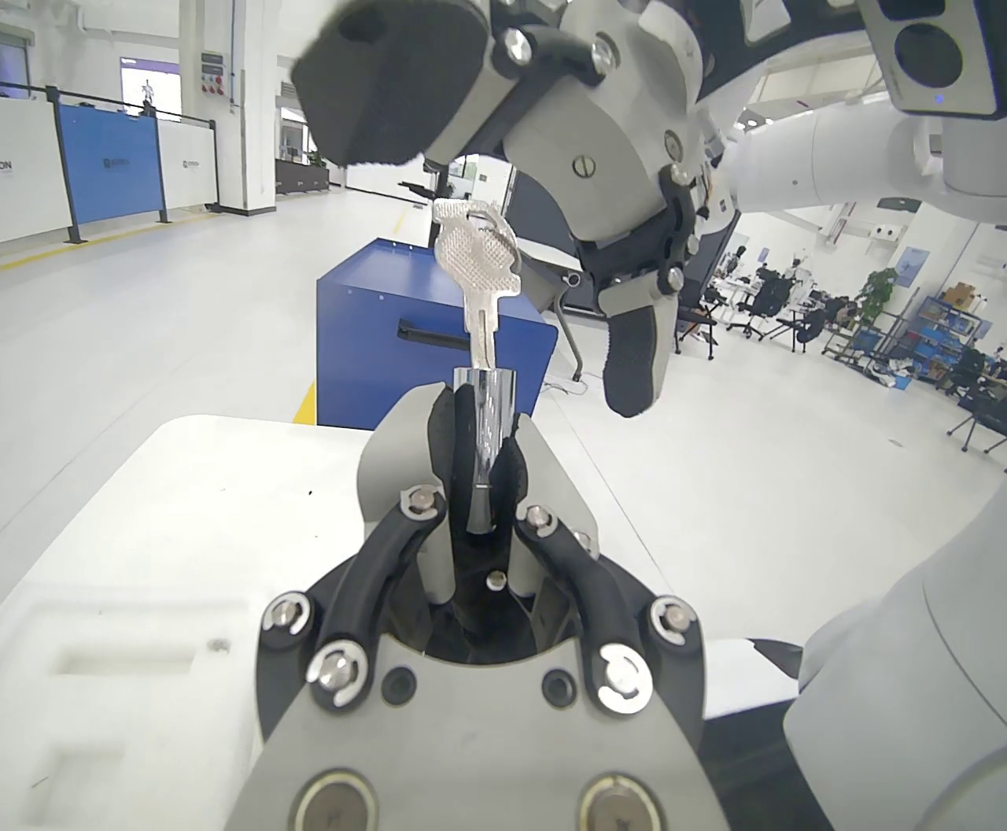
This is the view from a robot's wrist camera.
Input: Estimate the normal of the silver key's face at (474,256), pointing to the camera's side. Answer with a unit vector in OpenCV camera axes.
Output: [0.10, 0.09, -0.99]
